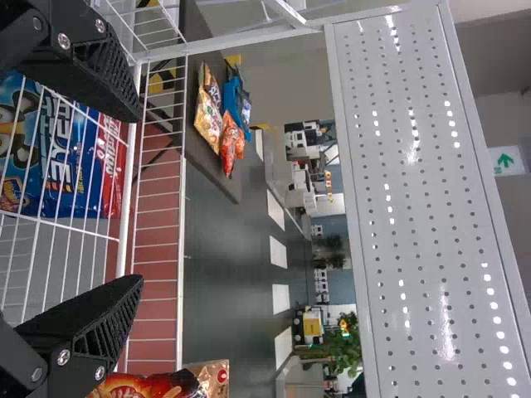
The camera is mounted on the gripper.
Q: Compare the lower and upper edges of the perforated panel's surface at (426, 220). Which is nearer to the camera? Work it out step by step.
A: Normal (right, down, forward): [-0.22, -0.27, -0.94]
Result: Lower
